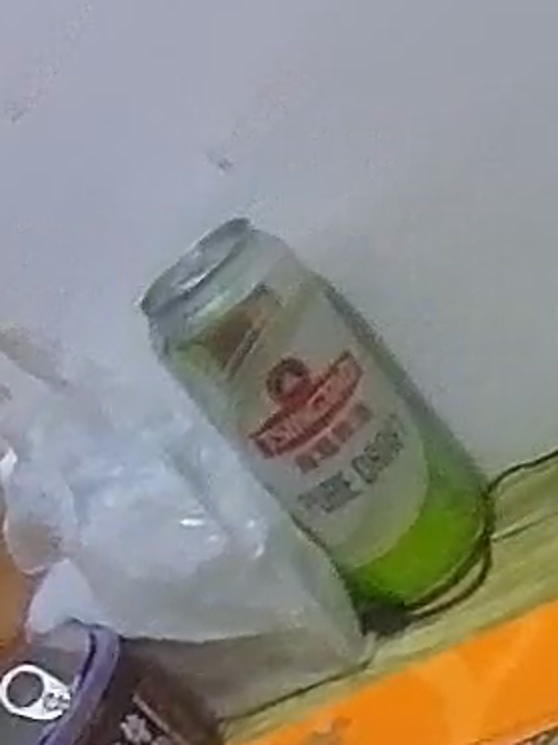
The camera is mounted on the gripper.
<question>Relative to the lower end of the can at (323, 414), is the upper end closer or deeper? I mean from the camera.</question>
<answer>Closer</answer>
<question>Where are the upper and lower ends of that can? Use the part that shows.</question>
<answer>(187, 250) and (464, 576)</answer>
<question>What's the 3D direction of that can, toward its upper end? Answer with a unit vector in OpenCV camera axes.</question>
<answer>[-0.63, -0.72, -0.30]</answer>
